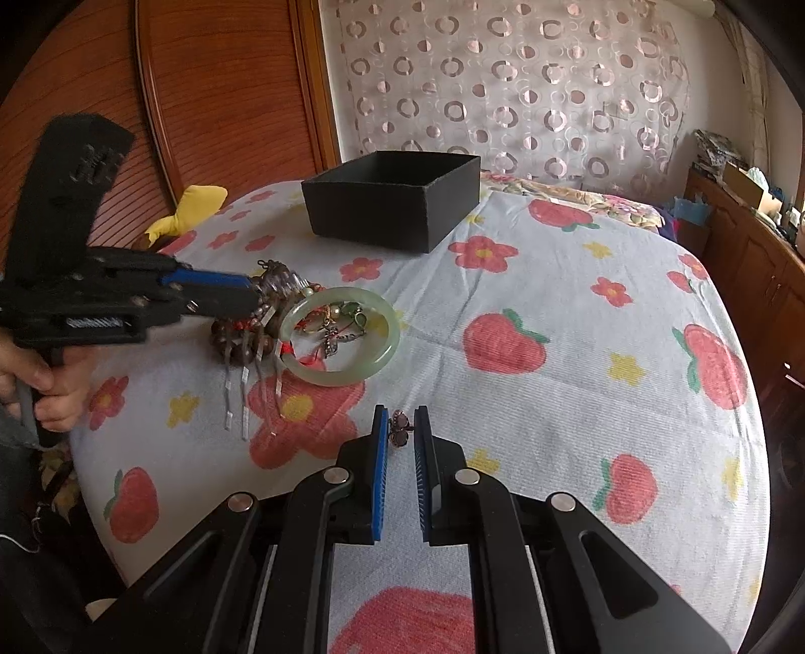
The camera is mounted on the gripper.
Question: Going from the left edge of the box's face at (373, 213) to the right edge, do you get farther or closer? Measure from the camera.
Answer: closer

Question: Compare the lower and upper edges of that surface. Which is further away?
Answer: the lower edge

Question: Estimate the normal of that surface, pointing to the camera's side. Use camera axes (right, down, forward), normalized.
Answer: [-0.49, 0.63, -0.60]

